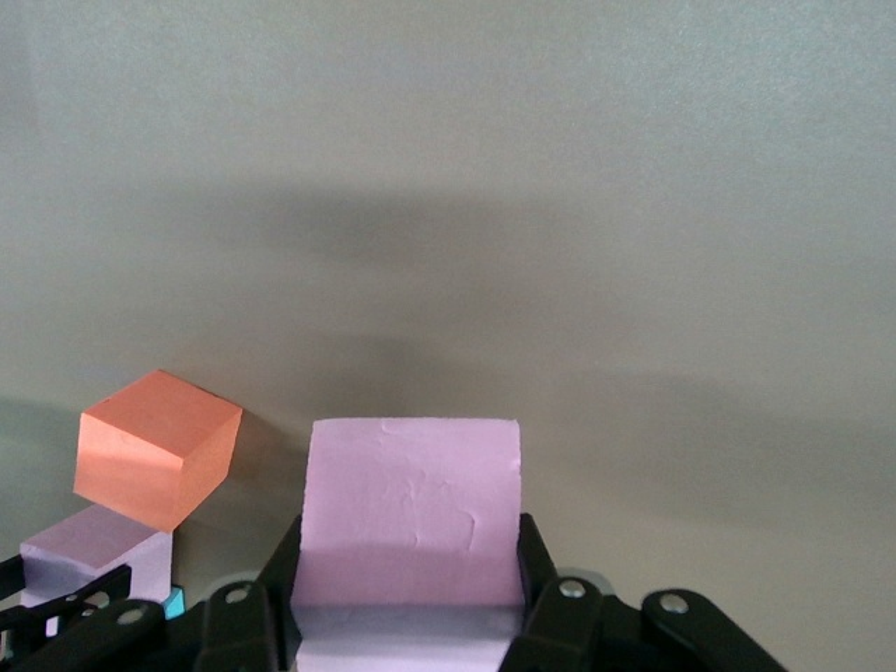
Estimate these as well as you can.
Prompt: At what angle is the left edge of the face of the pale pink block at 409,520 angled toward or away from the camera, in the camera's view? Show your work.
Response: Normal (right, down, forward): x=-0.01, y=-0.54, z=-0.84
Result: away by 5°

